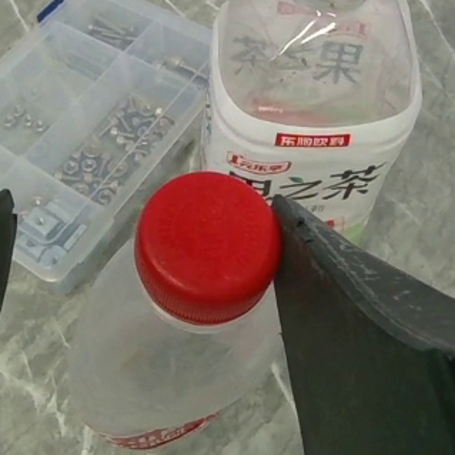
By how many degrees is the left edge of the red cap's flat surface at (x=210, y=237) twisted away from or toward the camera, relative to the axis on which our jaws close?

1° toward the camera

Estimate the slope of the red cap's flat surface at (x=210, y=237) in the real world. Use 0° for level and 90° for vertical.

4°

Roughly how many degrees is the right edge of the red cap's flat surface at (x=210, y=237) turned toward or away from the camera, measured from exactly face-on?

5° away from the camera

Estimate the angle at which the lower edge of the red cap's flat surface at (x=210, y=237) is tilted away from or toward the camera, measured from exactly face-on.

24° toward the camera

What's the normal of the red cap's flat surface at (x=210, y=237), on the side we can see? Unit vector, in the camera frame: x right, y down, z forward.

[0.10, -0.43, -0.90]

